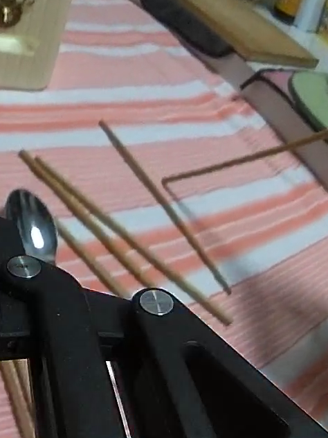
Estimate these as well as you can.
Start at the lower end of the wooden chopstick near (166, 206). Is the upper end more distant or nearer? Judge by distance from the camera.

more distant

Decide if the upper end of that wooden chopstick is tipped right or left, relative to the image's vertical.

left

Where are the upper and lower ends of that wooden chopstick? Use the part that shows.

(98, 122) and (230, 292)

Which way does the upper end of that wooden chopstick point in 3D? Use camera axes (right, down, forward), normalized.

(-0.58, -0.74, 0.34)

